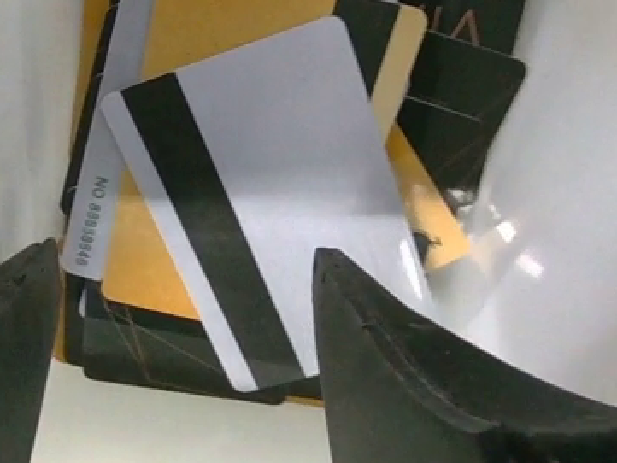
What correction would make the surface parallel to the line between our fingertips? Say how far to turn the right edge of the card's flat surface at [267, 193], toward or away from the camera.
turn it away from the camera by 4°
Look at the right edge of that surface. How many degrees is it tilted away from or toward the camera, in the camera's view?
0°
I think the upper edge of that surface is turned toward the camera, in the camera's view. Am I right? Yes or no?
yes
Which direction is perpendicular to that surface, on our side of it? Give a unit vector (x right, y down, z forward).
x=0.05, y=0.43, z=-0.90
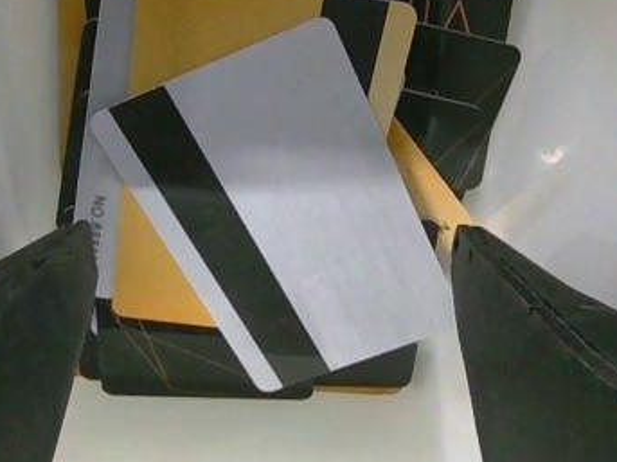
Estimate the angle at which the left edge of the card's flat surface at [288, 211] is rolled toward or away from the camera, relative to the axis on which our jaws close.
toward by 4°
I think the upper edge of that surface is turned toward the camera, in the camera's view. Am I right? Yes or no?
yes
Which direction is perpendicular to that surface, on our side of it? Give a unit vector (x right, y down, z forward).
x=0.09, y=0.51, z=-0.85
